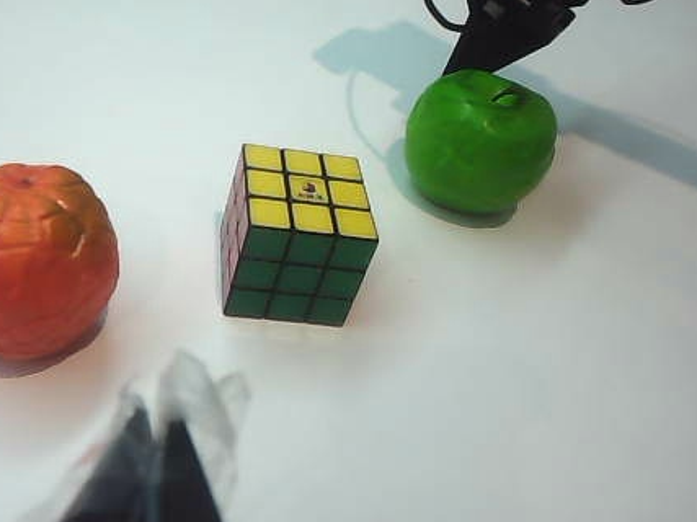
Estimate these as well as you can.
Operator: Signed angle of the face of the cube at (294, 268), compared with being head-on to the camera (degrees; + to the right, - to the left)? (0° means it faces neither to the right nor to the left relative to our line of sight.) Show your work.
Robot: Normal (right, down, forward): (0.17, 0.71, -0.68)
Result: 10
